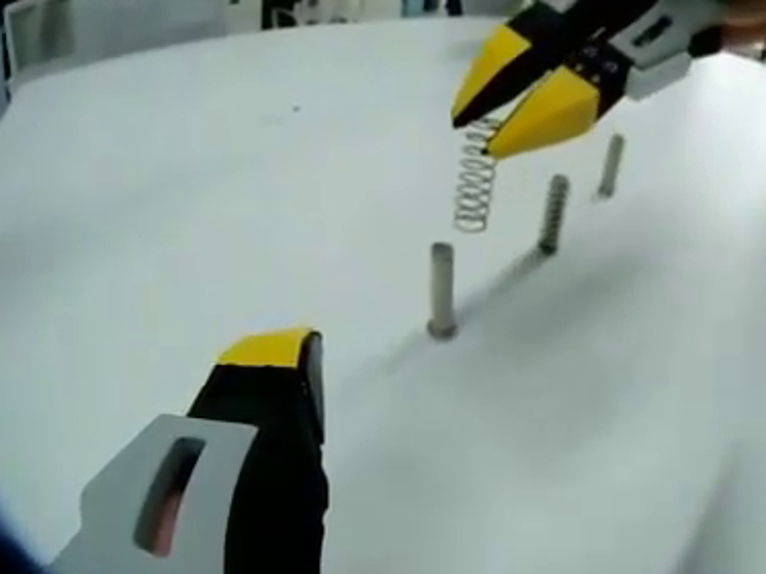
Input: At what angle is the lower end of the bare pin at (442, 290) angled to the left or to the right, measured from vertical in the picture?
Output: 0°
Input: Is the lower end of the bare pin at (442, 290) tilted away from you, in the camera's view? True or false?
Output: True
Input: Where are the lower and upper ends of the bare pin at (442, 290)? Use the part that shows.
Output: (442, 339) and (443, 242)
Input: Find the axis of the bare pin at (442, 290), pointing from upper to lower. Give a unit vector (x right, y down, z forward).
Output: [0.05, 0.73, 0.68]
